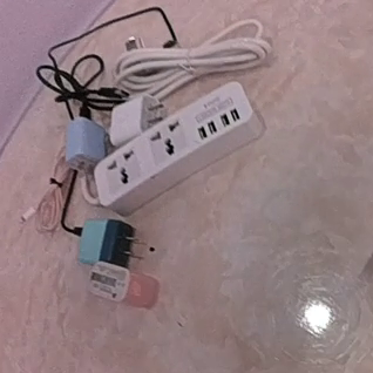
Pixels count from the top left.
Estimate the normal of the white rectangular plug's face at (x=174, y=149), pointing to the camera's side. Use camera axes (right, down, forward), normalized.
x=-0.45, y=-0.35, z=-0.82

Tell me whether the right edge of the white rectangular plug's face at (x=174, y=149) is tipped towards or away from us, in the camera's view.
towards

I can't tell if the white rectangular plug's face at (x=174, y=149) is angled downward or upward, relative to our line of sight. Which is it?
up

